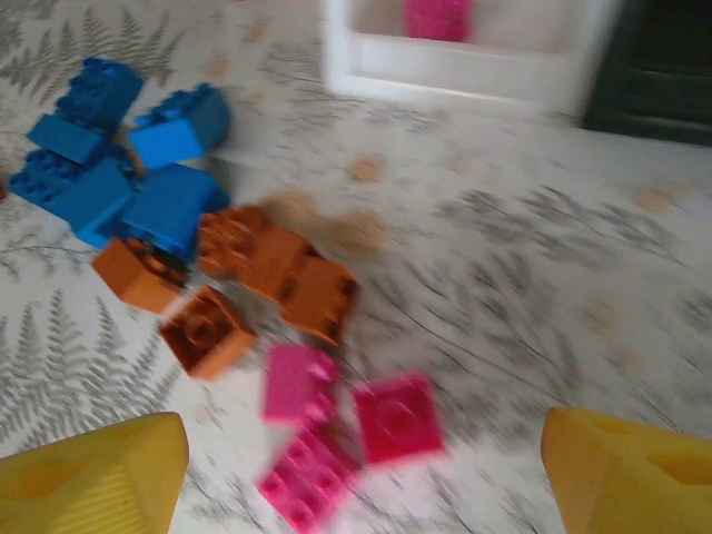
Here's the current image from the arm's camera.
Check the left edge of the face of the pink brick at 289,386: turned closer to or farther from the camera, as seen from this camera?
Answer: Farther from the camera
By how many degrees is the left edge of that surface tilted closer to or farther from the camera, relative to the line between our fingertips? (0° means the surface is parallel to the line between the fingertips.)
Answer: 12 degrees farther from the camera
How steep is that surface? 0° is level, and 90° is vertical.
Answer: 1 degree
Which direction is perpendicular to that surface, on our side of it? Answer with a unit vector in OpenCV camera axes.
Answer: (-0.22, -0.33, -0.92)
